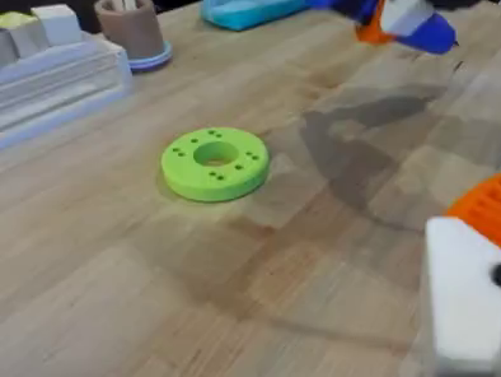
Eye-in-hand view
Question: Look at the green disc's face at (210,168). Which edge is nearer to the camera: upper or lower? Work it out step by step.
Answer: Normal (right, down, forward): (-0.06, -0.74, -0.67)
Result: lower

